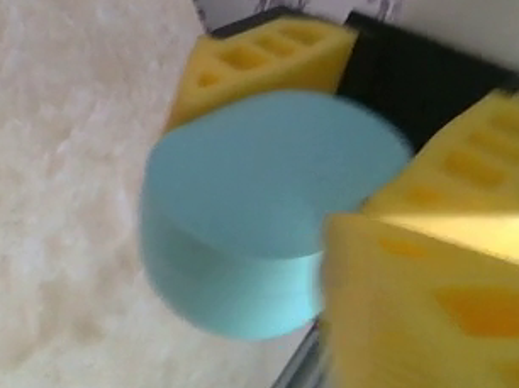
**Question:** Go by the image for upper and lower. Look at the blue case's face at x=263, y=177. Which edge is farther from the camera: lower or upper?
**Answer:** Upper.

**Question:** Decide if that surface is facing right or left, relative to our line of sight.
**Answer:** Right.

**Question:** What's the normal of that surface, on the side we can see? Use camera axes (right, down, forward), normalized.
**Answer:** x=0.18, y=-0.75, z=-0.63

